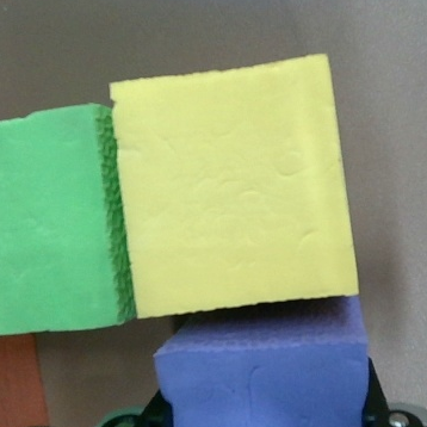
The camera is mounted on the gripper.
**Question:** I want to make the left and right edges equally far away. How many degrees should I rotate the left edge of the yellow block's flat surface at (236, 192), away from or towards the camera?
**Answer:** turn it 13° towards the camera

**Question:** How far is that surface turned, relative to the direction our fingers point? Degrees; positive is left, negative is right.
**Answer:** 5

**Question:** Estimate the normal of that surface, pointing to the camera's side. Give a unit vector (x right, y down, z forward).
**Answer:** x=-0.27, y=0.02, z=-0.96

